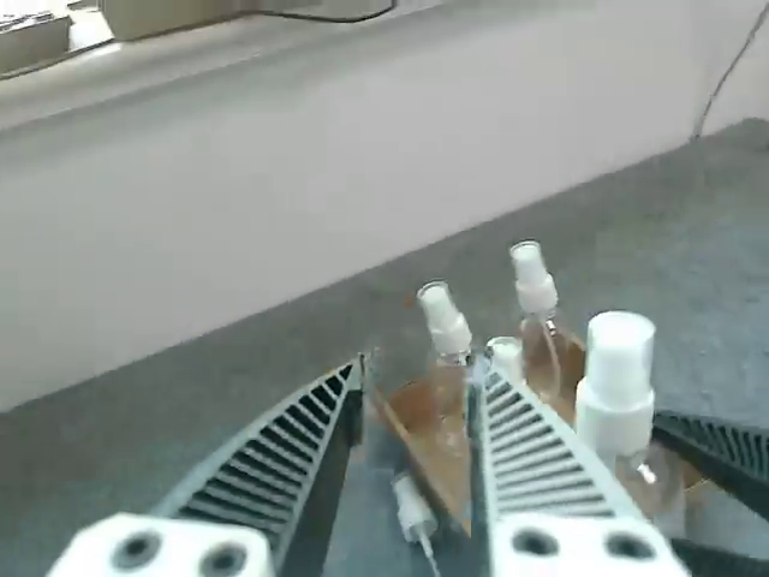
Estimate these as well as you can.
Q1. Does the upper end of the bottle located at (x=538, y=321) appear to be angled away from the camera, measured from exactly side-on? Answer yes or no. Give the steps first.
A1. Ends: upper (x=529, y=240); lower (x=548, y=404)
Axis, lower to upper (right, down, forward): x=-0.27, y=-0.64, z=-0.72
Result: no

